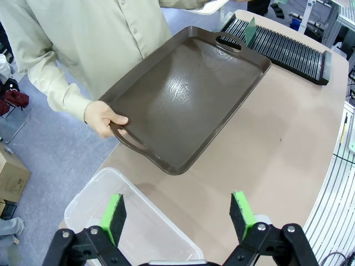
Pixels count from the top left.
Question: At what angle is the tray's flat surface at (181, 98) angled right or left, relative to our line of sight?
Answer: 10° left.

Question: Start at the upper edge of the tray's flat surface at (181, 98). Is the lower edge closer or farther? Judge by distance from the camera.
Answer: Closer.

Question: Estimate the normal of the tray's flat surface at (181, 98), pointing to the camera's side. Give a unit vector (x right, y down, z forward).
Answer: [-0.17, -0.42, -0.89]

